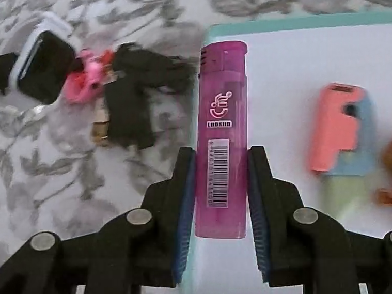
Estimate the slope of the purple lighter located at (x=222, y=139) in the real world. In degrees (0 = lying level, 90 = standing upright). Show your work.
Ends: lower (x=218, y=238); upper (x=225, y=40)
Axis, upper to lower (right, down, forward): (-0.05, 0.99, -0.10)
Up: (-0.29, -0.33, -0.90)
Result: 13 degrees
